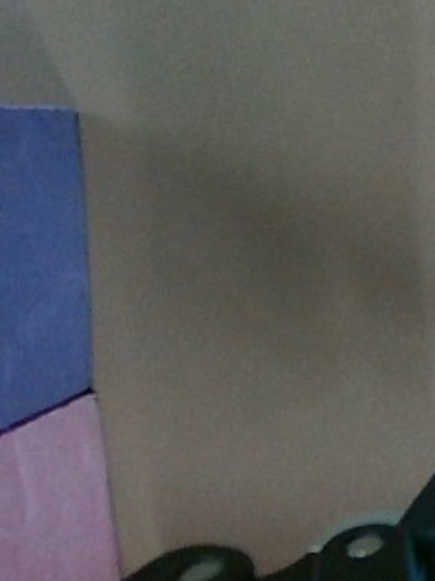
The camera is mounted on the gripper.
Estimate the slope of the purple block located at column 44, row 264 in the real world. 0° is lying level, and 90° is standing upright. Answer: 4°
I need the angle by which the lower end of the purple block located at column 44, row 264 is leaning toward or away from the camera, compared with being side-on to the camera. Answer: away from the camera by 5°
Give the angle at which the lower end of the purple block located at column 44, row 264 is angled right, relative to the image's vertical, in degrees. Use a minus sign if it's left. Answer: 1
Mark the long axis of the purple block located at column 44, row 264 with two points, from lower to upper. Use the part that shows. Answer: column 46, row 424 and column 41, row 107
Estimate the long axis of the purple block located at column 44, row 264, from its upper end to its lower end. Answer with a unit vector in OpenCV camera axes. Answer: [0.04, 0.99, 0.12]
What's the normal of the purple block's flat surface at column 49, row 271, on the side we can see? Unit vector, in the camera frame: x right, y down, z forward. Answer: [0.88, 0.02, -0.47]
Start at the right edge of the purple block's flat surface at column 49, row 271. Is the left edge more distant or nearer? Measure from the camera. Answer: nearer
